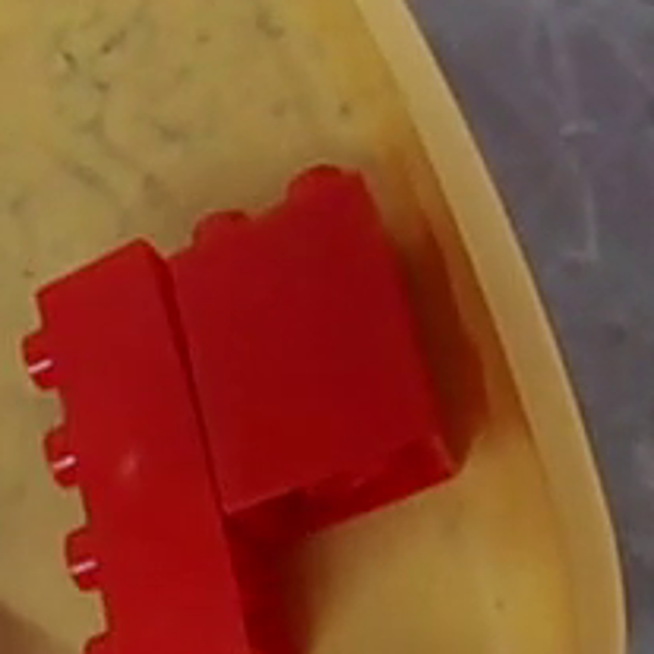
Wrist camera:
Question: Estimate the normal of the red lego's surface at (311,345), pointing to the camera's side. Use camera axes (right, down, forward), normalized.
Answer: x=-0.22, y=-0.30, z=-0.93

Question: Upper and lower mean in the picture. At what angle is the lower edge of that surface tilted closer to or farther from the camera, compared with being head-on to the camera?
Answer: closer by 17°

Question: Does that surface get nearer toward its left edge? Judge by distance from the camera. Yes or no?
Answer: no

